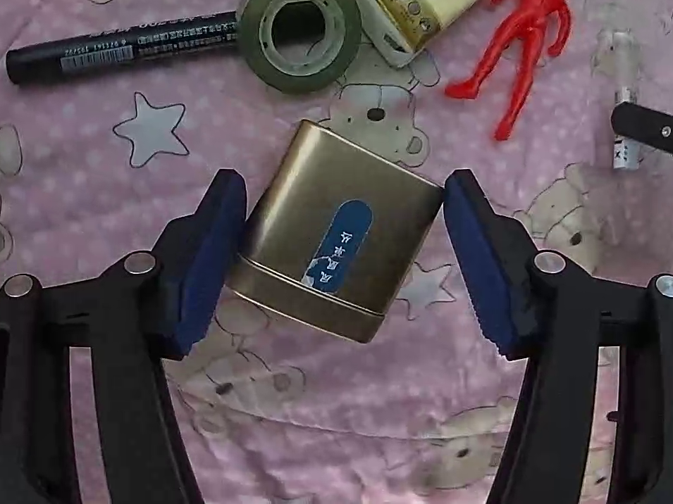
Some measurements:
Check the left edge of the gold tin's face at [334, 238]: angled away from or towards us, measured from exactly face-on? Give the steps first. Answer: Normal (right, down, forward): [0.15, 0.27, -0.95]
Result: Towards
